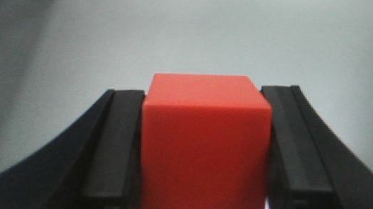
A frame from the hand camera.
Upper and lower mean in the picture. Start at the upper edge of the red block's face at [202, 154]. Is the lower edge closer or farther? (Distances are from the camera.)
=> farther
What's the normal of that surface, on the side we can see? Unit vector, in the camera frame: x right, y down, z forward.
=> (0.01, 0.50, -0.87)
